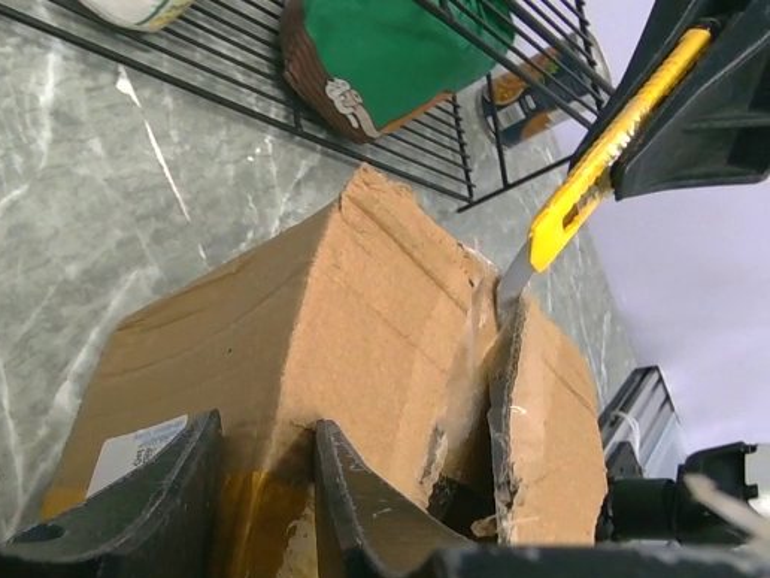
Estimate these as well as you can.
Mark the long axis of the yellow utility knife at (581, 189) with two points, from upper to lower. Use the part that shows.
(701, 25) and (489, 317)
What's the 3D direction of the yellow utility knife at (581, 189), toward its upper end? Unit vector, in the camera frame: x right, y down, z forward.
(0.57, -0.80, 0.18)
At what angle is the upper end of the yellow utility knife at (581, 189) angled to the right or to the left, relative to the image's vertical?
to the right by 36 degrees
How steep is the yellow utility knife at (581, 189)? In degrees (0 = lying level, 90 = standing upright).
32 degrees
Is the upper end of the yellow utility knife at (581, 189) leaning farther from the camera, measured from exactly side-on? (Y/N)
Y
